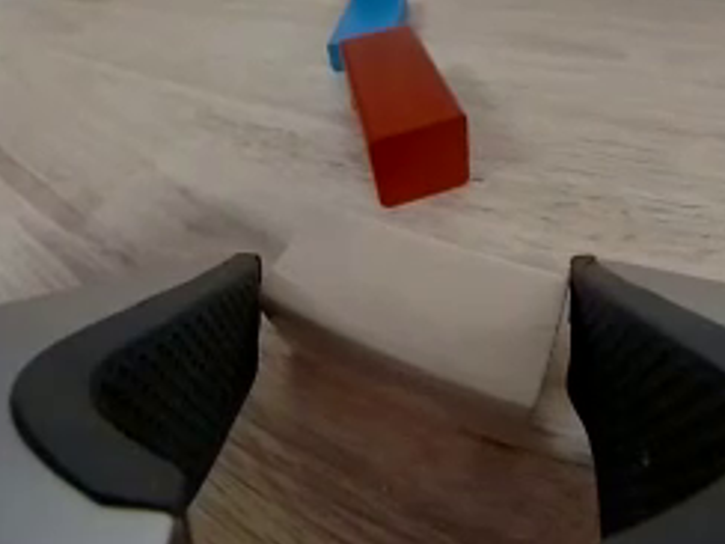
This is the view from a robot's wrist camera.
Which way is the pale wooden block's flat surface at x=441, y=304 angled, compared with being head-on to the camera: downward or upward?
Up
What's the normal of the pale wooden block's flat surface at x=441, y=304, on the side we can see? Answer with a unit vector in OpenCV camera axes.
[-0.12, -0.56, -0.82]
